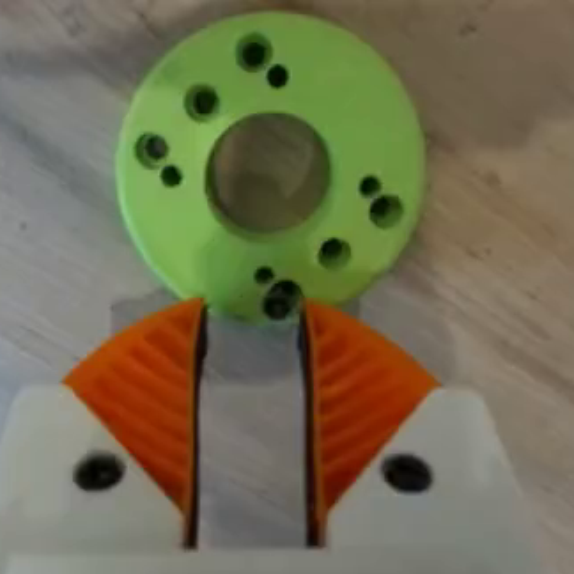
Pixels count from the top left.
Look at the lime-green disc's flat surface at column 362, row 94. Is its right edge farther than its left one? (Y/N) Y
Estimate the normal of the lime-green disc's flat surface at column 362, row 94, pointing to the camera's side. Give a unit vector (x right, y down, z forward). [0.09, 0.29, -0.95]
